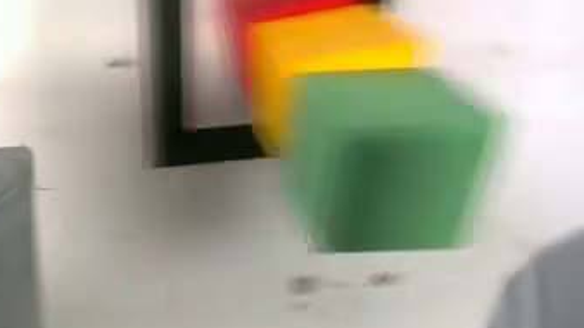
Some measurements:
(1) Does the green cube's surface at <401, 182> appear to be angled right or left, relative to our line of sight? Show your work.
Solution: Normal (right, down, forward): x=0.21, y=0.44, z=-0.87
Result: Right
